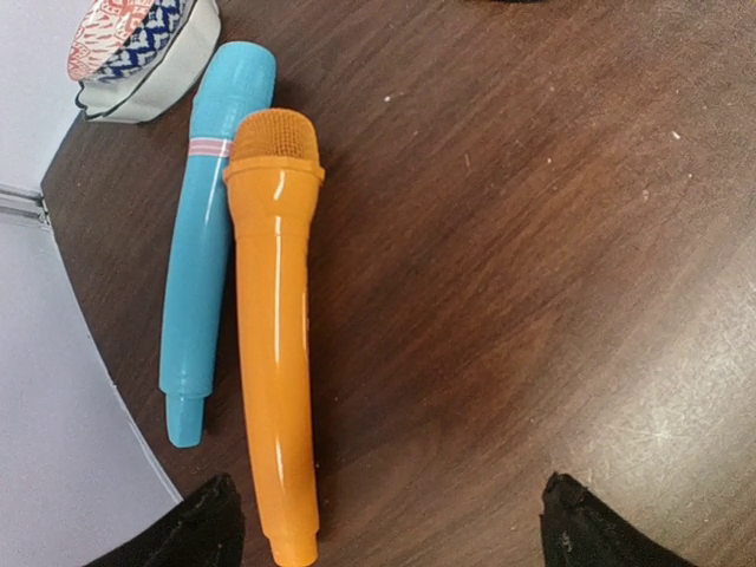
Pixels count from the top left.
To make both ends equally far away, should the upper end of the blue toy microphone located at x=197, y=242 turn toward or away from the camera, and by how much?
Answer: Turn it 3 degrees away from the camera
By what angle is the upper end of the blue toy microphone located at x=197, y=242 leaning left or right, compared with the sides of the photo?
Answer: 7 degrees right
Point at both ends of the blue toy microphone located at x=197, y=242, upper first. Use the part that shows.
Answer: x=240, y=41 and x=188, y=447
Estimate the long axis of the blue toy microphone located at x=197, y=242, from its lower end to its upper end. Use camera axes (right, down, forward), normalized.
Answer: (0.15, -0.99, -0.08)
